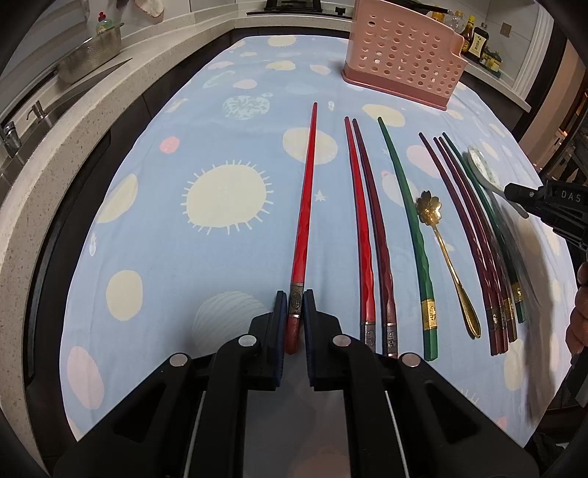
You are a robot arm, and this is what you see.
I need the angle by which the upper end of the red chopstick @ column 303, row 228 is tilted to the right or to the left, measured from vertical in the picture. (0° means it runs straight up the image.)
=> 6° right.
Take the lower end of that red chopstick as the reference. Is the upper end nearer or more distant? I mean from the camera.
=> More distant.
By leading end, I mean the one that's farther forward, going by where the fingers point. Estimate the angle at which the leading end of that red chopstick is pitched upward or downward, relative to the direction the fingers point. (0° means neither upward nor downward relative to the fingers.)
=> 47° up.
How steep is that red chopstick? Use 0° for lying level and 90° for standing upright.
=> 0°.
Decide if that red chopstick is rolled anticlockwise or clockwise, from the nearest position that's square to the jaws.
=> Clockwise.
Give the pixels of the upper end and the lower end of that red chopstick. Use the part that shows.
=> column 315, row 102 and column 289, row 353
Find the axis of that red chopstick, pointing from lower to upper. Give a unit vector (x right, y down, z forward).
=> (0.11, -0.88, 0.46)
